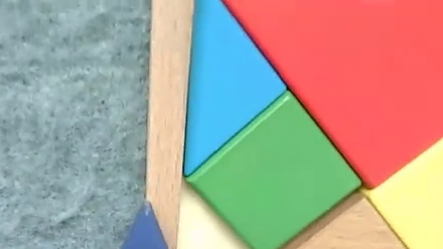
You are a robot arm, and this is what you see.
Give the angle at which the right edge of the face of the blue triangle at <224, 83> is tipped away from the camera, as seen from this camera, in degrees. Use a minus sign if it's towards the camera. 8
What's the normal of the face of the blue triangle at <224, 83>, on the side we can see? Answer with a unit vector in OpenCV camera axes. (0.14, 0.18, -0.97)
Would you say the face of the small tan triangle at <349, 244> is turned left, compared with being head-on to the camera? no
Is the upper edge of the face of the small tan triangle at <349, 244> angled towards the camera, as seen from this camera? yes
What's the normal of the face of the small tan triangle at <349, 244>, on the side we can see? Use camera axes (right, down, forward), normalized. (0.15, 0.17, -0.97)
